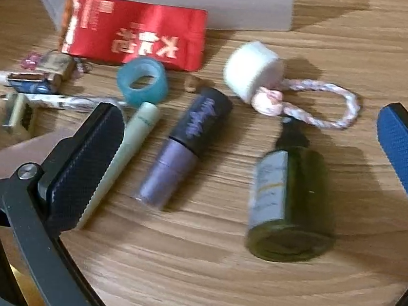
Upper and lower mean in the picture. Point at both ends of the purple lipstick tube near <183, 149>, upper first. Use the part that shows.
<220, 91> and <147, 206>
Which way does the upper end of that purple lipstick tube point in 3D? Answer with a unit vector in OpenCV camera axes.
x=0.51, y=-0.85, z=0.12
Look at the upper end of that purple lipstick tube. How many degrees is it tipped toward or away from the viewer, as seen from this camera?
away by 6 degrees
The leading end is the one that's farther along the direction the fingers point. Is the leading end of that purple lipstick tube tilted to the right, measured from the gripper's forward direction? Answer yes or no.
yes
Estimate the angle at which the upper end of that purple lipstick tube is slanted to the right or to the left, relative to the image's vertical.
right by 33 degrees
